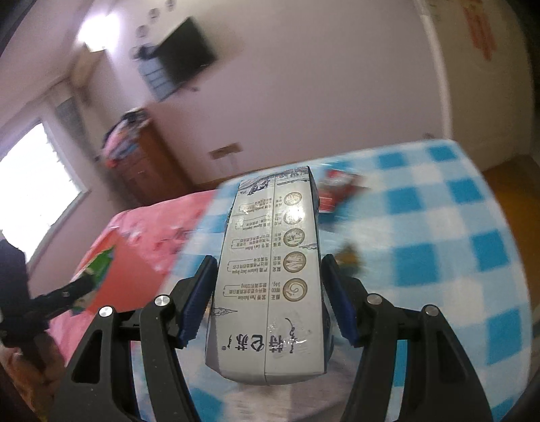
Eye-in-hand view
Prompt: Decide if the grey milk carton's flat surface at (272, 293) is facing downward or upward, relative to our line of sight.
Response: Upward

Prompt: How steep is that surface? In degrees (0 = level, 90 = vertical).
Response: 11 degrees

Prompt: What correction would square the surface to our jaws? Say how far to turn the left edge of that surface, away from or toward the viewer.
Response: Turn it 17 degrees toward the viewer

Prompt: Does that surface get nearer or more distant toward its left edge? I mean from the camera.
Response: More distant

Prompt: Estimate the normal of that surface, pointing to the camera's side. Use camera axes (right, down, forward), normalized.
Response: (-0.30, -0.64, -0.71)

